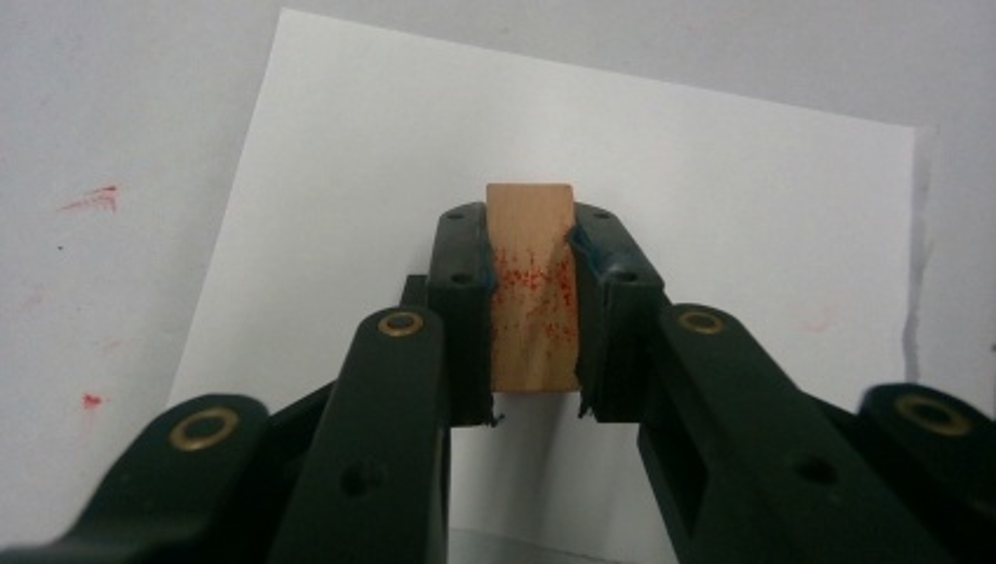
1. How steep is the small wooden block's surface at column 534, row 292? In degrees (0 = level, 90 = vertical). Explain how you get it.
Normal (right, down, forward): [0.01, -0.08, -1.00]
Up: [0.03, -0.16, -0.99]
Result: 5°
